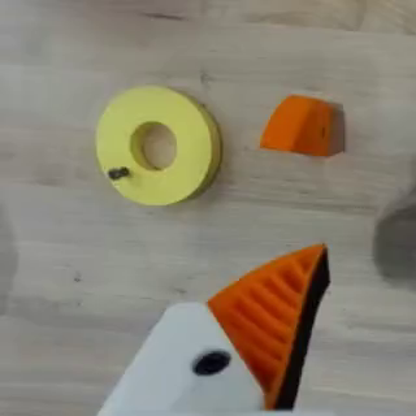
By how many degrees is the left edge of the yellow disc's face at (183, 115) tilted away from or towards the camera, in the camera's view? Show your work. Normal (right, down, forward): x=-0.45, y=0.09, z=-0.89
Result: 29° away.
